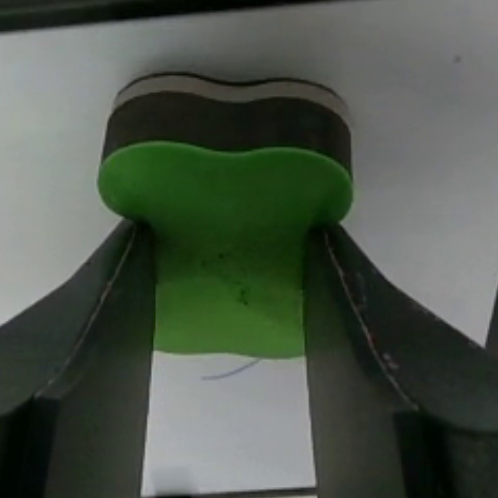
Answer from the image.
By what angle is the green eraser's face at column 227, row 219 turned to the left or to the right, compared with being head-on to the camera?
2° left.
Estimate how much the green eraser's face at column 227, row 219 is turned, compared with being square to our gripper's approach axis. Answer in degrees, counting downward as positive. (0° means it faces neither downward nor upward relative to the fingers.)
-10
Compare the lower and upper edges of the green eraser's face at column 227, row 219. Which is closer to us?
Upper.
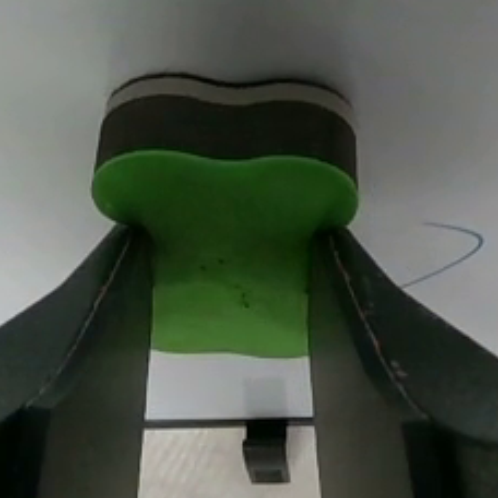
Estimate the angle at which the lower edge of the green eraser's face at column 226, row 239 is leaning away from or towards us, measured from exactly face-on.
57° away.
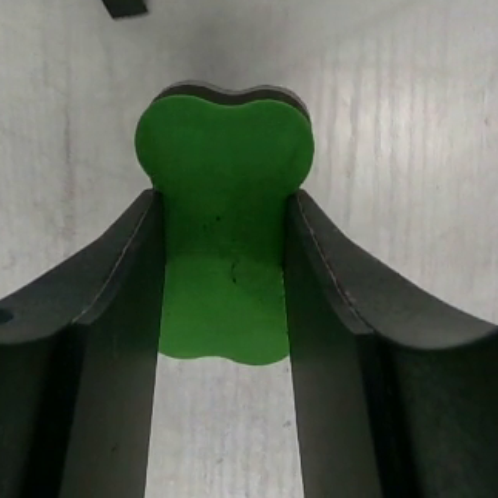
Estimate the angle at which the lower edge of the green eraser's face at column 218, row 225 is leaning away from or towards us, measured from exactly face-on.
28° away.
